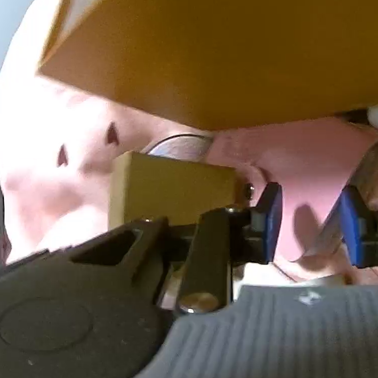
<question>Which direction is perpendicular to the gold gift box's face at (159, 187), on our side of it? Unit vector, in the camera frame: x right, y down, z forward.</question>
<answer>[0.40, 0.02, -0.91]</answer>
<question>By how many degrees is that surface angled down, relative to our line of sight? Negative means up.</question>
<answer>1</answer>
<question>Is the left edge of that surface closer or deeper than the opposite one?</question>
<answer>closer</answer>
